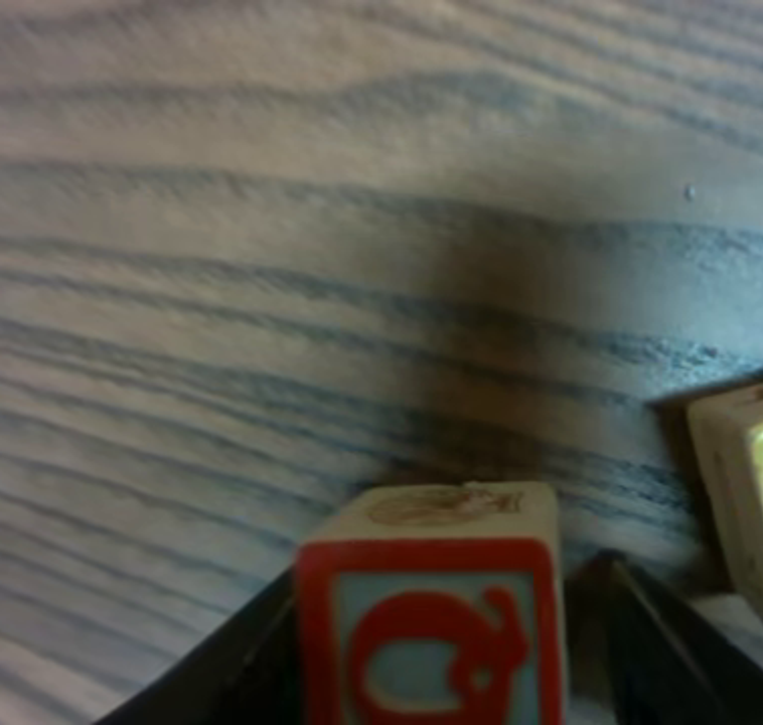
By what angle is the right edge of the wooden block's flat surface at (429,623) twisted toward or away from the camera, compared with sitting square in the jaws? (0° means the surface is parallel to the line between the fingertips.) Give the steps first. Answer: Normal (right, down, forward): (-0.20, -0.01, -0.98)
Line between the fingertips: (0.99, 0.01, -0.13)
Result: 4° toward.
